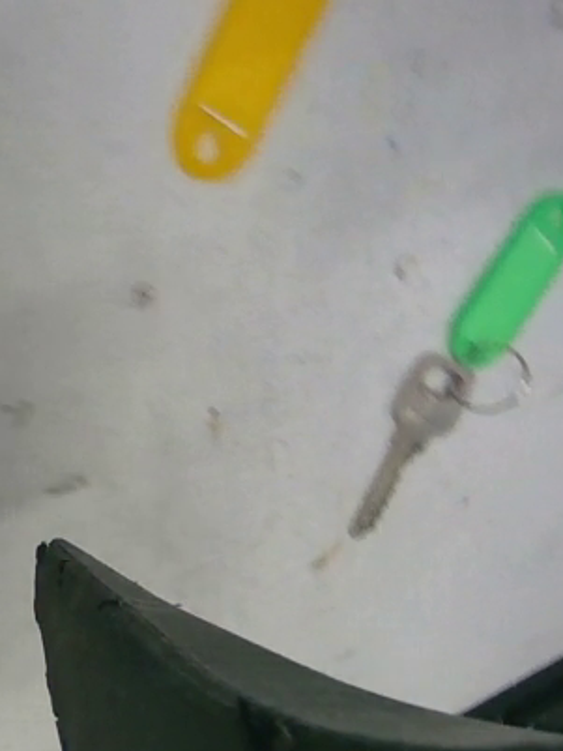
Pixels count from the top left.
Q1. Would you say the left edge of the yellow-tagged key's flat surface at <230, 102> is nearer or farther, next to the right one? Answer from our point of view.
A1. Nearer.

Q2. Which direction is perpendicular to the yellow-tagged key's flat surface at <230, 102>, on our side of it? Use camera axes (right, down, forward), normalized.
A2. [0.70, 0.31, -0.65]

